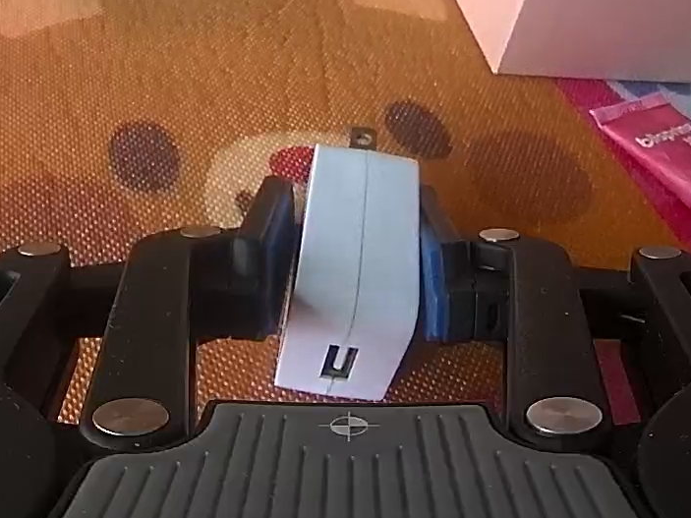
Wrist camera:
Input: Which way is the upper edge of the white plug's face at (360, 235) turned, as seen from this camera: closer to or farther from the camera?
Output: farther from the camera
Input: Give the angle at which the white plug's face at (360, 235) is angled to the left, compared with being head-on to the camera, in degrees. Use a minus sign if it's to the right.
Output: -9
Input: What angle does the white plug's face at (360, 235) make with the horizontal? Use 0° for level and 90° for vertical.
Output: 7 deg
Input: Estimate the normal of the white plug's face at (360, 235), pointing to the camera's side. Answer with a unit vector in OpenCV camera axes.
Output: [0.10, -0.63, -0.77]
